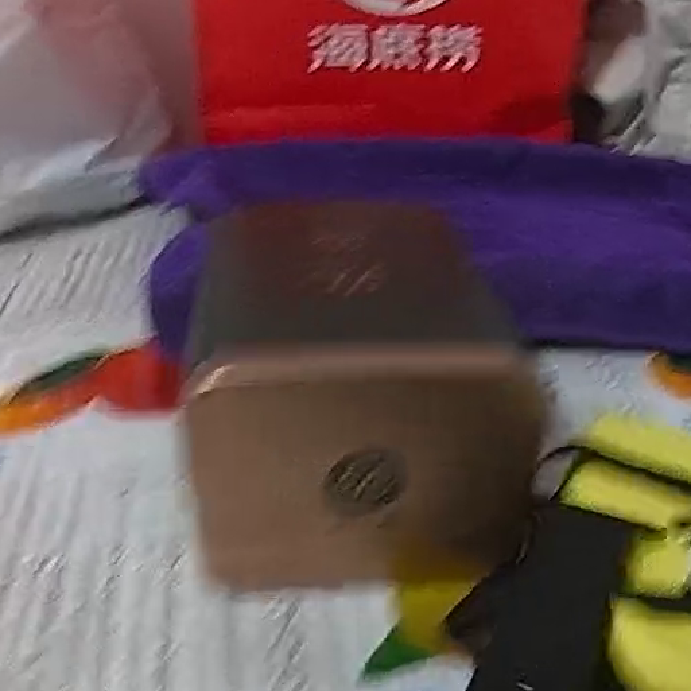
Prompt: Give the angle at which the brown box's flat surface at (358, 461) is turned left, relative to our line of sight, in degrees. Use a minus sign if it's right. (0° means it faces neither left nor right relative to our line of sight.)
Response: -7

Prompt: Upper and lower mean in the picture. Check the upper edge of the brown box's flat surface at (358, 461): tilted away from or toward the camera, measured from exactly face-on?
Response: toward

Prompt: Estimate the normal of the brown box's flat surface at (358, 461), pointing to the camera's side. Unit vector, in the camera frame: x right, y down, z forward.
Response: x=0.09, y=0.41, z=-0.91

